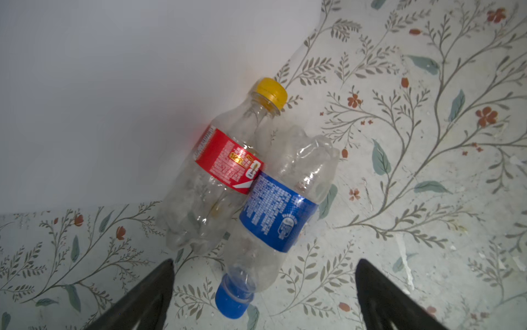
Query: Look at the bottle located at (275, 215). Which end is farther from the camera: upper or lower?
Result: the lower end
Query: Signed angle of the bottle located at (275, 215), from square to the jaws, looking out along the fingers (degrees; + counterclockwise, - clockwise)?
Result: -32
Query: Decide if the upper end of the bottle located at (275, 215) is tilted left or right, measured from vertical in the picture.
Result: right
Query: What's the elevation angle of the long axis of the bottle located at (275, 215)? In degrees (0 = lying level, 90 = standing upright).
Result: 5°
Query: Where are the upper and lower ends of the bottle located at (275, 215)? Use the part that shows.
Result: (321, 134) and (221, 312)
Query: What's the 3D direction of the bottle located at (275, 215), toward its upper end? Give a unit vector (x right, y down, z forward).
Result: (0.50, -0.86, -0.08)
